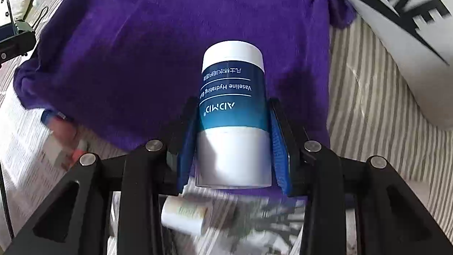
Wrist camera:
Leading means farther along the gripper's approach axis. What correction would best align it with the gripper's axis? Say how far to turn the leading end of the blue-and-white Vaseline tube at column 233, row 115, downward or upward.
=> turn it 40° down
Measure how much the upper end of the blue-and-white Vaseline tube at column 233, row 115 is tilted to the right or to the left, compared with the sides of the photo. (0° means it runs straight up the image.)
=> 0°
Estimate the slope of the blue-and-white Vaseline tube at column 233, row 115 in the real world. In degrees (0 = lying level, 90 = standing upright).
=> 4°
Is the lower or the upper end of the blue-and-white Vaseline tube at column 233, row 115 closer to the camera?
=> lower
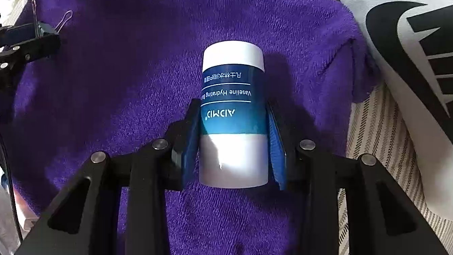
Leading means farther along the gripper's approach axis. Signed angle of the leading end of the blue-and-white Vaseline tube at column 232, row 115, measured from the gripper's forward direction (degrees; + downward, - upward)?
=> -49
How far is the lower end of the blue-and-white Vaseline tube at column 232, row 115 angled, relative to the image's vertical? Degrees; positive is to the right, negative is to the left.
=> 1
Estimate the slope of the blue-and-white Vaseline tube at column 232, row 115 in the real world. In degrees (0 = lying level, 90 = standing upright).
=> 1°
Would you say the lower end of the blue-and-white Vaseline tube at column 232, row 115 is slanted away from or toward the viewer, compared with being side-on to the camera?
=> toward
